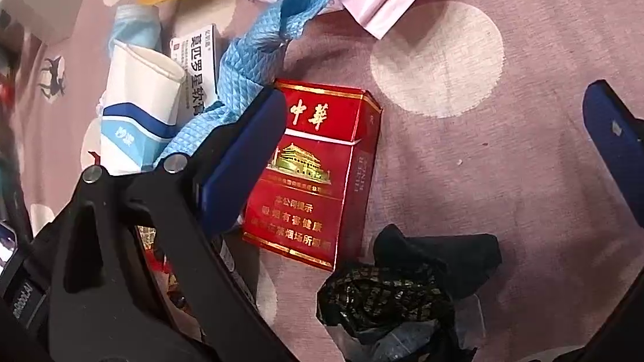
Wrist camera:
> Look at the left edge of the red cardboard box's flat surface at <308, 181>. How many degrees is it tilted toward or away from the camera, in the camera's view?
Away from the camera by 31 degrees.
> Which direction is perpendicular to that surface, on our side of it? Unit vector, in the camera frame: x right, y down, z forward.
[-0.48, -0.08, -0.87]
